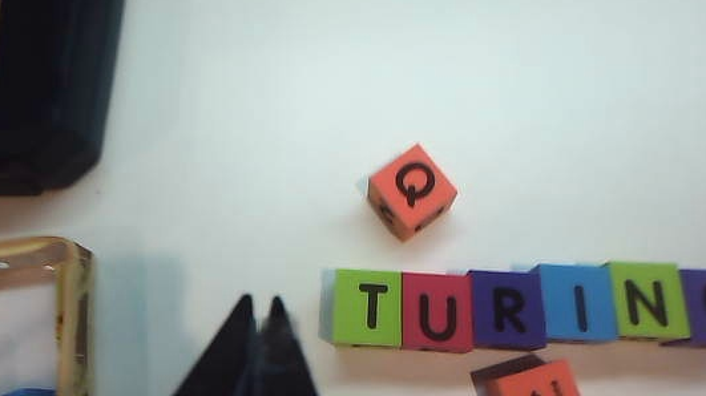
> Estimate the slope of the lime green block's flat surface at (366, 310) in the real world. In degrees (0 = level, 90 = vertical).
1 degree
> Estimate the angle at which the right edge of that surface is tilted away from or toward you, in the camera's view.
away from me by 1 degree
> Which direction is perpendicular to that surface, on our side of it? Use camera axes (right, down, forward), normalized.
(0.00, -0.24, -0.97)
